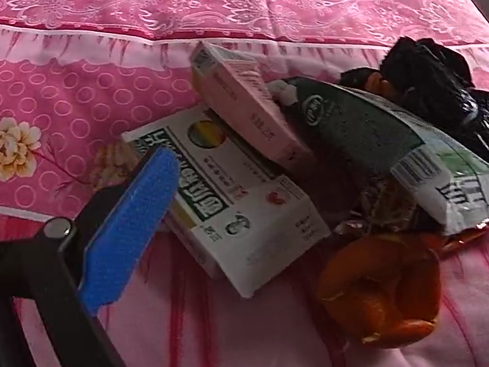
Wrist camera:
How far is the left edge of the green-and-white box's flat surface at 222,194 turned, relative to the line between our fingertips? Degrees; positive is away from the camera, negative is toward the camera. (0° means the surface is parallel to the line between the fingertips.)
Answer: -14
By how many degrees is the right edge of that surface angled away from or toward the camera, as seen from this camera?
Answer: 4 degrees away
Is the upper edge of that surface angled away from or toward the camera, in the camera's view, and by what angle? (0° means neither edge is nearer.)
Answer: 34 degrees away
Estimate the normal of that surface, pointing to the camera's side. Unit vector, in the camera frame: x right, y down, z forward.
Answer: (0.09, -0.58, -0.81)
